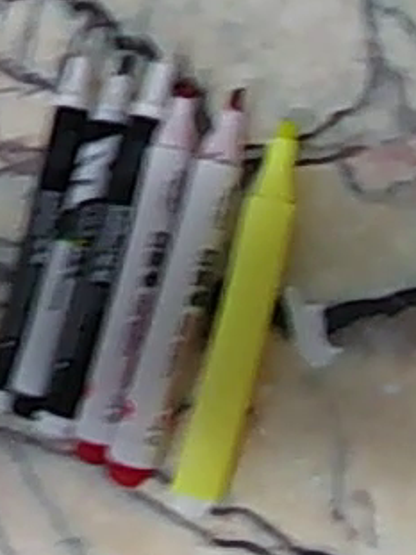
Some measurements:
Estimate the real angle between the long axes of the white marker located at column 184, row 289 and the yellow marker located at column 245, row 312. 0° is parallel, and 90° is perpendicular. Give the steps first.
Ends: upper column 238, row 90; lower column 120, row 484
Axis, lower to upper (right, down, forward): [0.27, -0.96, 0.02]
Other ends: upper column 286, row 121; lower column 193, row 499
Other axis, lower to upper: [0.22, -0.98, 0.01]
Result: 3 degrees
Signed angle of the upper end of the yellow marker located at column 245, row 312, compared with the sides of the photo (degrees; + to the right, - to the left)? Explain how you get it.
Ends: upper column 286, row 121; lower column 193, row 499
Result: 14
